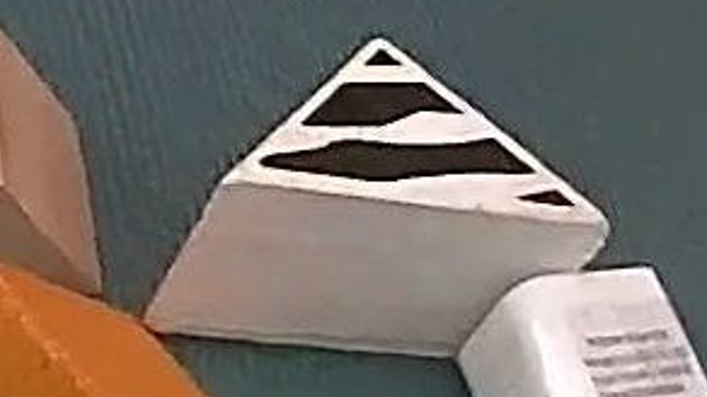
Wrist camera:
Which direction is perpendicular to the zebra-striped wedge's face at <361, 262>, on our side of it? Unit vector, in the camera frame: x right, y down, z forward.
x=0.22, y=0.73, z=-0.64
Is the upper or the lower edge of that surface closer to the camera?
upper
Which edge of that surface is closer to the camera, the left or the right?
left
